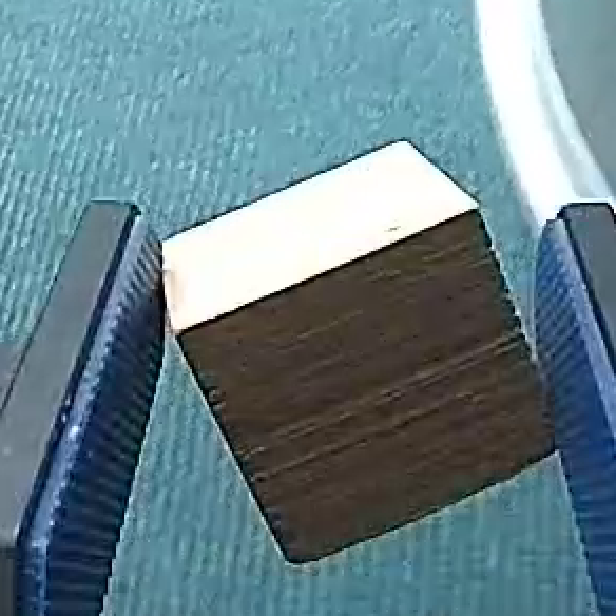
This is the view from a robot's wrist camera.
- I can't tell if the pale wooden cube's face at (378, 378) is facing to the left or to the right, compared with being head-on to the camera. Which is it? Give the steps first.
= Normal (right, down, forward): [0.14, 0.39, -0.91]
Result: Right
